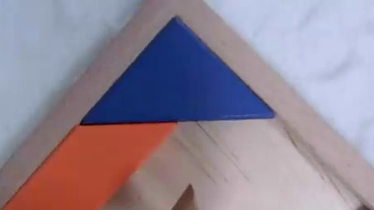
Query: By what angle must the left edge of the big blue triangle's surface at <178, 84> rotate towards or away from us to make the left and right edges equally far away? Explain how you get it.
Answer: Normal (right, down, forward): [0.03, -0.08, -1.00]
Result: 0 degrees
